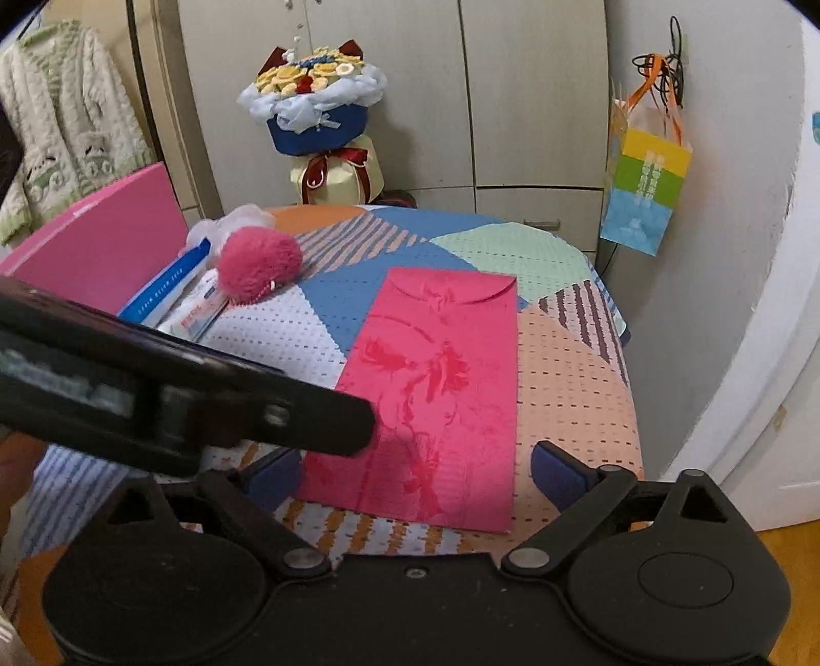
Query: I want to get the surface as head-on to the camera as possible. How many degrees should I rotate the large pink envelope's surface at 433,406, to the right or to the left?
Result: turn it to the right by 1°
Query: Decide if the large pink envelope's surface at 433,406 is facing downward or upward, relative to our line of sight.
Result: upward
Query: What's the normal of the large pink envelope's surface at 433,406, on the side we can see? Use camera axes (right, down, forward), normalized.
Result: [-0.06, -0.77, -0.64]
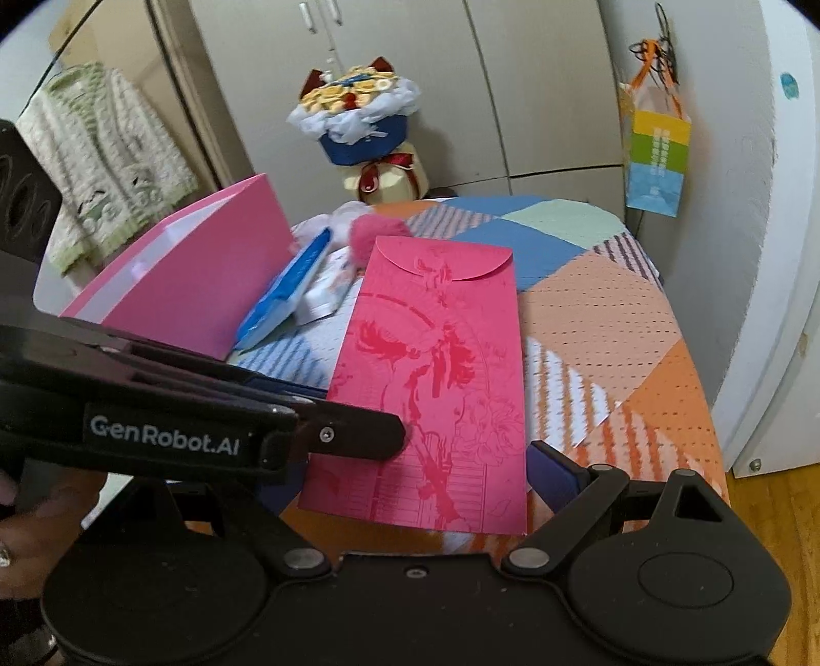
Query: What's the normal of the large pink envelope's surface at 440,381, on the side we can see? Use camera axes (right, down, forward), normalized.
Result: [-0.02, -0.66, -0.75]
